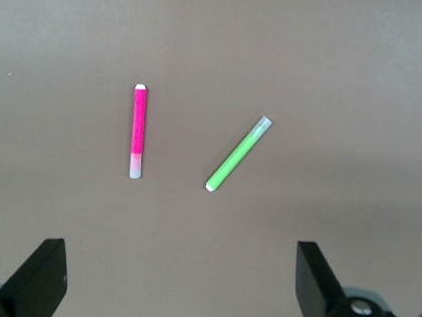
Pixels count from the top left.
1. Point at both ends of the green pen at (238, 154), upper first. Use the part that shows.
(268, 119) and (207, 190)
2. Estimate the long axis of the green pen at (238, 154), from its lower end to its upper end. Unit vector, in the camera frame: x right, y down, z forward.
[0.64, -0.75, -0.16]
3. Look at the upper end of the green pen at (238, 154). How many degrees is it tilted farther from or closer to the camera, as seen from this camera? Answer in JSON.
{"direction": "closer", "degrees": 6}
